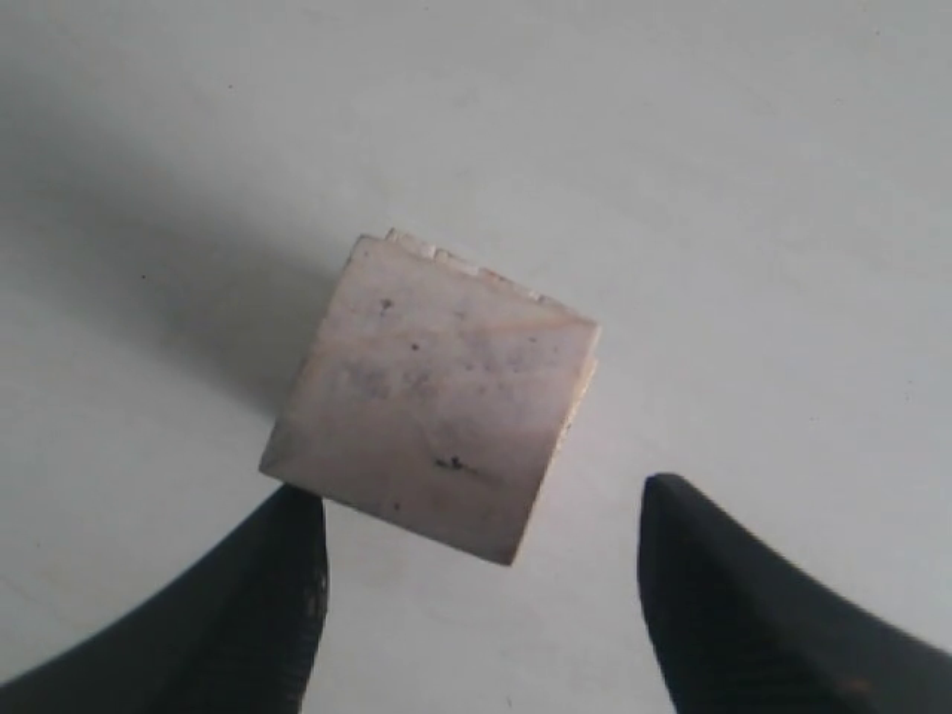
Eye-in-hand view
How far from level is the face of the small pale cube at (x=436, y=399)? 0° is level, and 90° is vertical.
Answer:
1 degree.
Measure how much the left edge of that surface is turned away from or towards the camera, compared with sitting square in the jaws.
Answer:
Towards the camera by 1 degree.
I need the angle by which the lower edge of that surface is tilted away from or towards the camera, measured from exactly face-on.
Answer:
Towards the camera by 2 degrees.
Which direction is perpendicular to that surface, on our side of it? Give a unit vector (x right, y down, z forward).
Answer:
x=0.04, y=-0.09, z=-1.00
